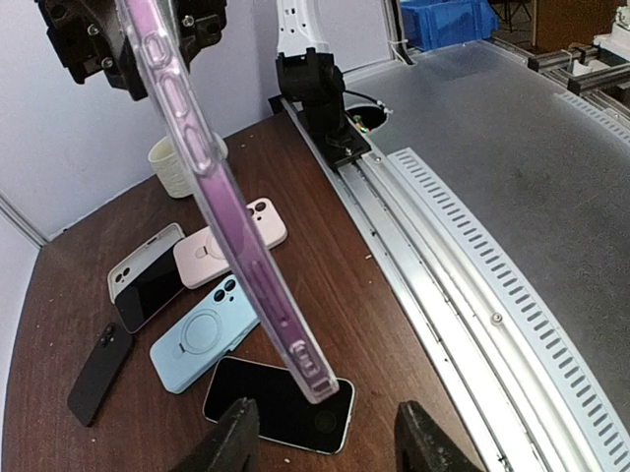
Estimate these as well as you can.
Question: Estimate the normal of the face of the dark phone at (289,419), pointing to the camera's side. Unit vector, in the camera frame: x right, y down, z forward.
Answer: (-0.25, -0.59, -0.76)

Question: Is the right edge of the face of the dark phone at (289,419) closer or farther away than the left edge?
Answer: closer

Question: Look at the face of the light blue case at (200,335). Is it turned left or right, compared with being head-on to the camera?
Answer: left

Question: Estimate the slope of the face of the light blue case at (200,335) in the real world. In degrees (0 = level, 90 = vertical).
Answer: 1°

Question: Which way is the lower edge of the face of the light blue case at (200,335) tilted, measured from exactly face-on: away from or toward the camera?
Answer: toward

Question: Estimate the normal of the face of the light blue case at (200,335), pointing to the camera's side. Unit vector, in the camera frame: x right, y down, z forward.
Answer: (-0.27, -0.61, -0.75)

